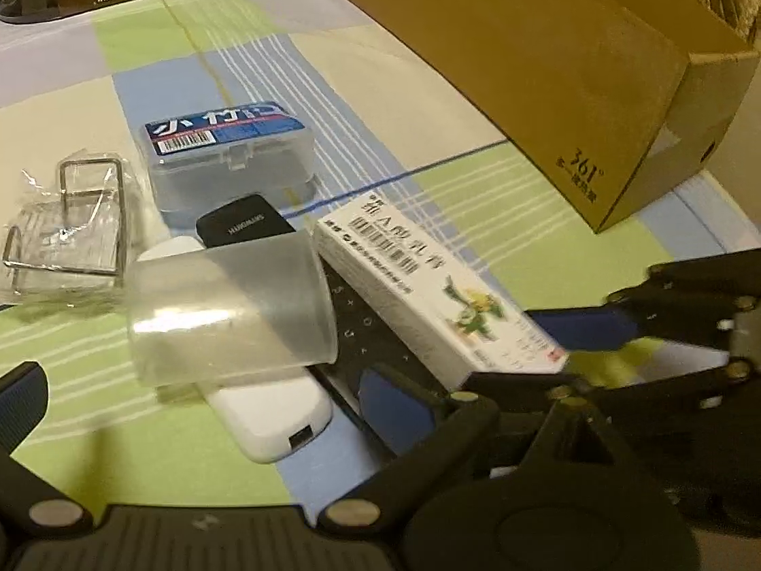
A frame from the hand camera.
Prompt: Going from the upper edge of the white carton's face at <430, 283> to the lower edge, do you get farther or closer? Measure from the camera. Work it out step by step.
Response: Normal (right, down, forward): [0.21, -0.58, -0.78]
Result: Closer.

